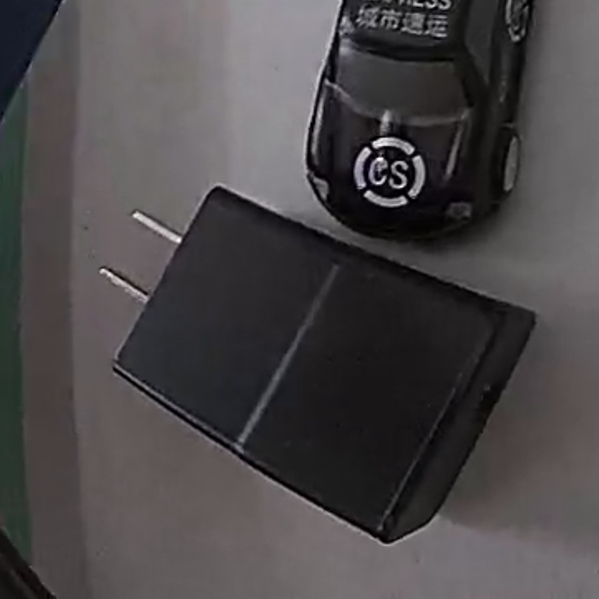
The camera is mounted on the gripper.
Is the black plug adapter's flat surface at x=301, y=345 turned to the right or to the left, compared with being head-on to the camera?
Left
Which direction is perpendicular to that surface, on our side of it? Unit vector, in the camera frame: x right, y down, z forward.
[-0.39, -0.07, -0.92]
